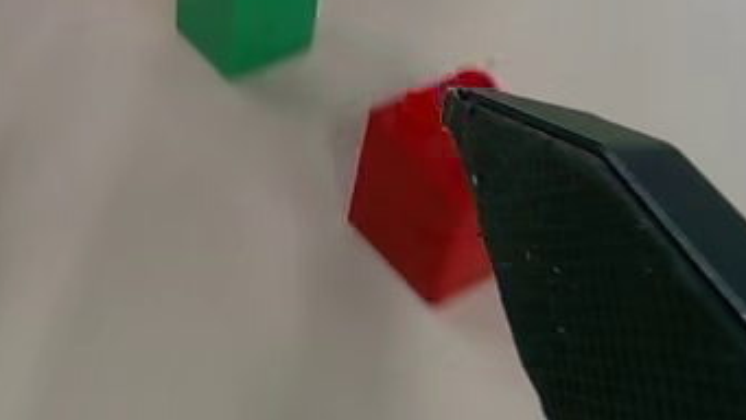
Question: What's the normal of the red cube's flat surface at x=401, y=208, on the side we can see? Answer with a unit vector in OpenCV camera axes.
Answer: x=-0.77, y=0.37, z=-0.53

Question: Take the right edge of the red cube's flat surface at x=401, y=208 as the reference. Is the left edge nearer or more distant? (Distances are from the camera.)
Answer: more distant

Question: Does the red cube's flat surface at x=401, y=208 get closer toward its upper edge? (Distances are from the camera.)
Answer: yes

